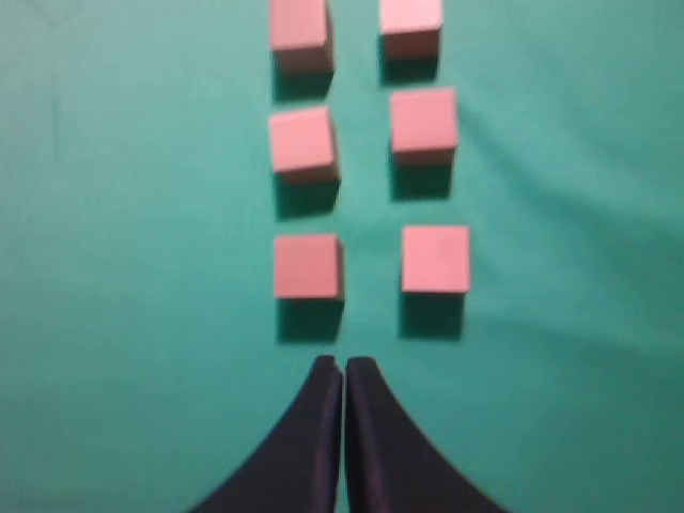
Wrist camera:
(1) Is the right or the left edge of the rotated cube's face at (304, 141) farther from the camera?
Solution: the left edge
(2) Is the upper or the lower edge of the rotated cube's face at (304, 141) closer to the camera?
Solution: the lower edge
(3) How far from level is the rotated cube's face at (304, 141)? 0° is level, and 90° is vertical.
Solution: 3°
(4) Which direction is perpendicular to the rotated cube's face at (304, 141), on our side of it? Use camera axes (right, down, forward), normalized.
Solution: [-0.18, -0.10, -0.98]
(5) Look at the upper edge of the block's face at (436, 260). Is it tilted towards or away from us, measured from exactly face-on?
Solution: away from us
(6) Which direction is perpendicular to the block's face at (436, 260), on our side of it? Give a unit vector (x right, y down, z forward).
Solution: [-0.14, -0.15, -0.98]
